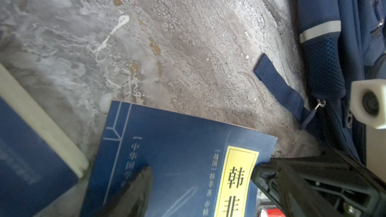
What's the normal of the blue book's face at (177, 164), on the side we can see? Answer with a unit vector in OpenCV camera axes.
(0.30, 0.14, -0.94)
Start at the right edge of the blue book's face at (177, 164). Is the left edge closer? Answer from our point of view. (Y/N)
Y
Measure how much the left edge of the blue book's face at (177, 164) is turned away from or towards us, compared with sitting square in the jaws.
Towards us by 25°
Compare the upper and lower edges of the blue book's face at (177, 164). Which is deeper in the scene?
The lower edge
